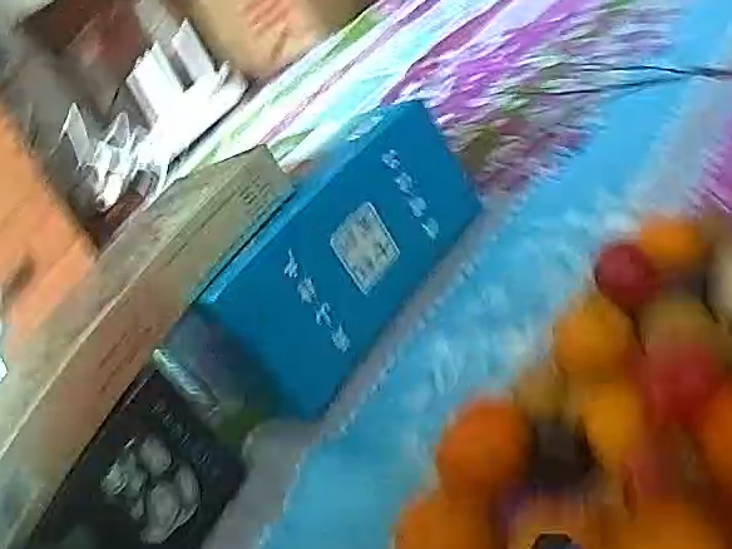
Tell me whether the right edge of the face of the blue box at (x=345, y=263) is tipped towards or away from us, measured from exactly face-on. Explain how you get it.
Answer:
Normal (right, down, forward): (0.59, -0.07, -0.81)
Result: away
